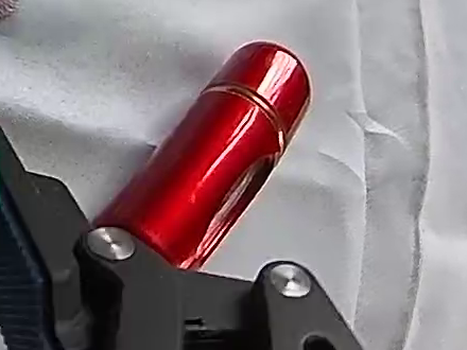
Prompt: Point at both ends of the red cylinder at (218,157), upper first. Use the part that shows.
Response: (284,46) and (141,260)

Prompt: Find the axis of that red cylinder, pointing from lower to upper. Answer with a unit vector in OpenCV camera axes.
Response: [0.45, -0.68, 0.57]

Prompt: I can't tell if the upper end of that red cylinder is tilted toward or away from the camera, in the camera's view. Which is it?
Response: away

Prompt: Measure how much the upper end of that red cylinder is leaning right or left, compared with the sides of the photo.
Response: right by 34°

